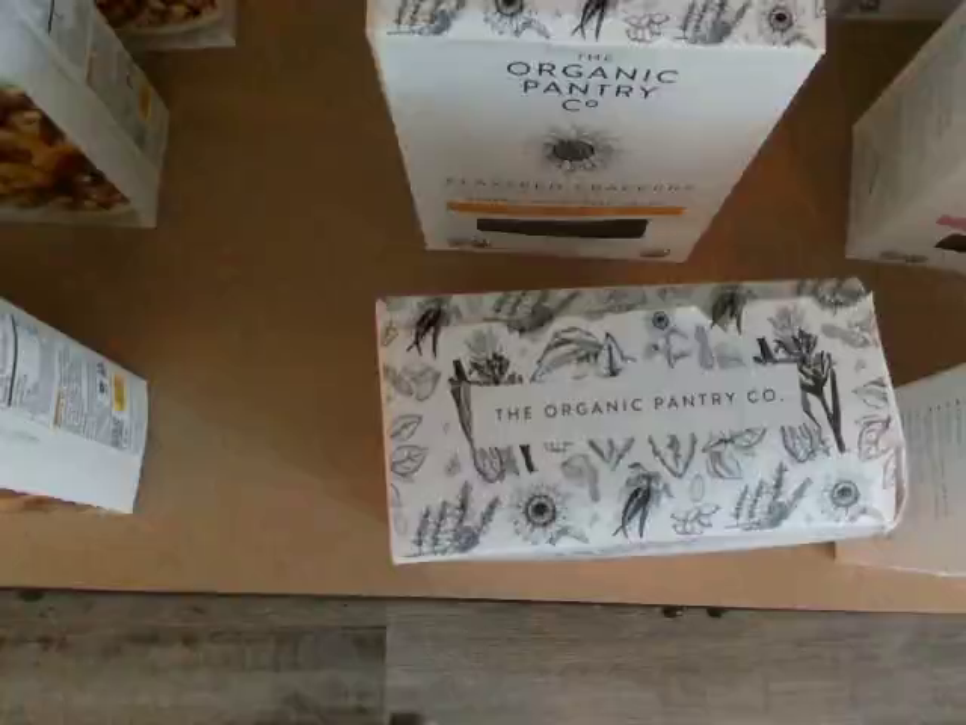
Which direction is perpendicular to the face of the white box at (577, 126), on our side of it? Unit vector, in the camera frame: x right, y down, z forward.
[-0.04, 0.98, -0.20]
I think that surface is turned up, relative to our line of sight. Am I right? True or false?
false
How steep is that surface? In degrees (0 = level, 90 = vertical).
89 degrees
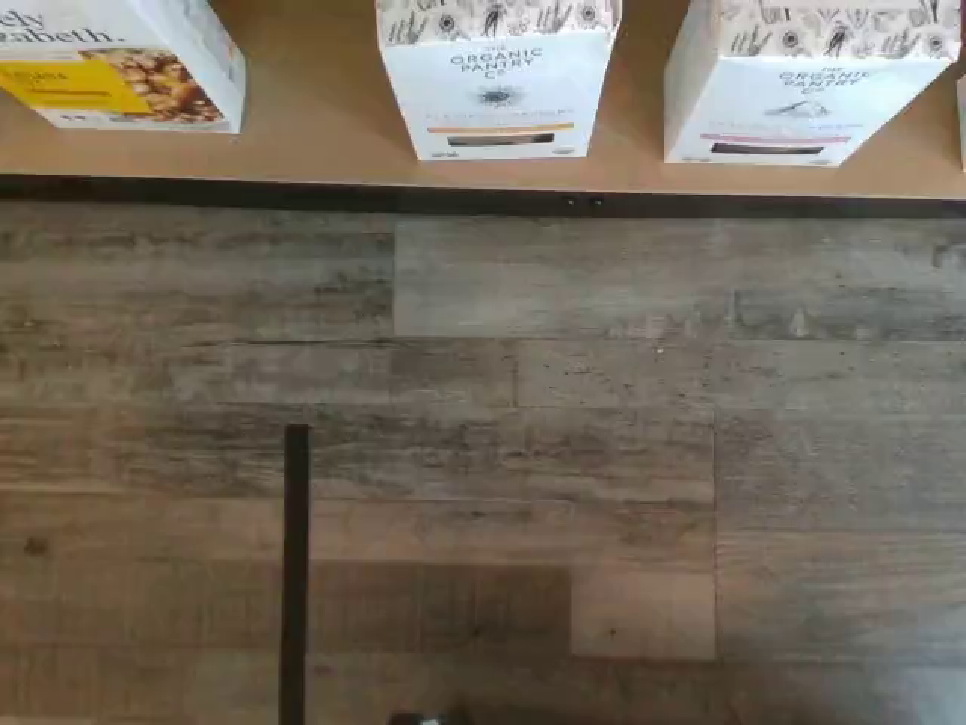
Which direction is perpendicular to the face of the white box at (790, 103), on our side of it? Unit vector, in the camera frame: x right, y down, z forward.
[-0.03, 1.00, -0.09]
